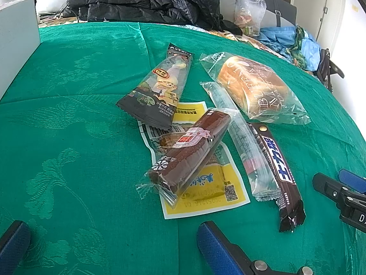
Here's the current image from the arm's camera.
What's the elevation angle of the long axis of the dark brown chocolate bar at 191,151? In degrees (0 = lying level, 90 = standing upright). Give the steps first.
Ends: upper 224,111; lower 156,191
Axis, lower to upper (right, down, forward): (0.51, -0.51, 0.69)
Up: (0.26, -0.69, -0.68)
Result: 1°.

